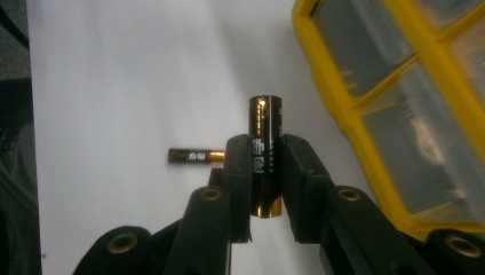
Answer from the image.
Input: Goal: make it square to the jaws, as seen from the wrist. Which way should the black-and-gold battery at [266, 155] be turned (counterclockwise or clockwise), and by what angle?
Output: turn it clockwise by 1 deg
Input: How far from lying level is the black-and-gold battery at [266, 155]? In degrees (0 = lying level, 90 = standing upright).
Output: 15 deg
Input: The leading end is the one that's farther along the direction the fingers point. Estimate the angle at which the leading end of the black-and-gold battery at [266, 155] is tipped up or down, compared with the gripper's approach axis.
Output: up by 68 deg
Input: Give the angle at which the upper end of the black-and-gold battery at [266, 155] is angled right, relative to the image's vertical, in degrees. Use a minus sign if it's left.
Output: -1
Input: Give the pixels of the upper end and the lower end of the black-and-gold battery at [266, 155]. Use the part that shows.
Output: [265, 95] and [268, 217]
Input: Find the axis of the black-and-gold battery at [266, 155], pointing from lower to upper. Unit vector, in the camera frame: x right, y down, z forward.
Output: (-0.01, -1.00, 0.07)
